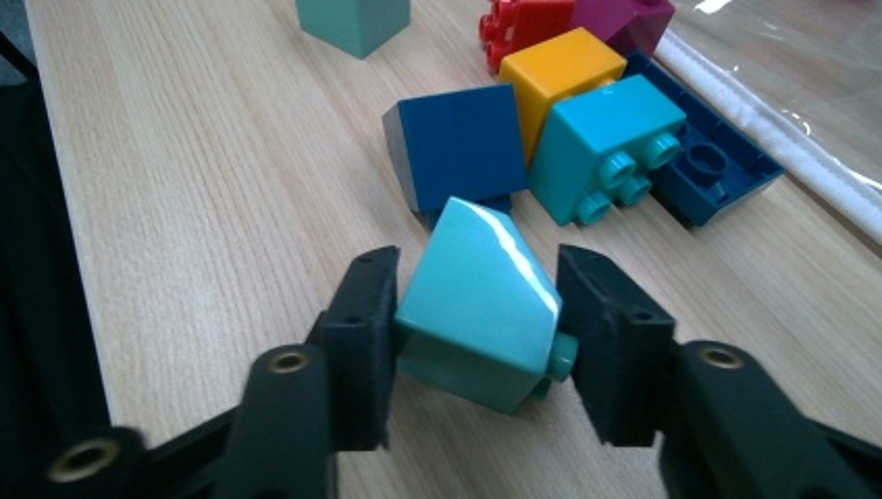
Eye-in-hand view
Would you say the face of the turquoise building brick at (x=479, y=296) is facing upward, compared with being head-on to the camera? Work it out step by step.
Normal (right, down, forward): [0.07, -0.51, -0.86]
Result: Yes
